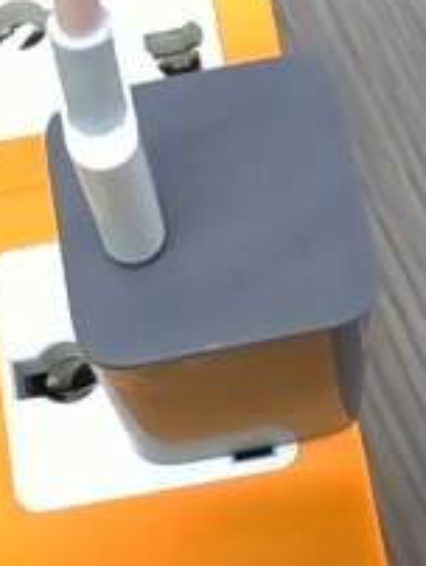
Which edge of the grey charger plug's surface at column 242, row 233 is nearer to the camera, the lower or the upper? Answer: lower
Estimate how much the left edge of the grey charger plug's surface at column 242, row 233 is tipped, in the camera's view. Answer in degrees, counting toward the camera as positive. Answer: -2
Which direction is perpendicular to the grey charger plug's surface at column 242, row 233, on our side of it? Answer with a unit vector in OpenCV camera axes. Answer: x=-0.06, y=-0.40, z=-0.91
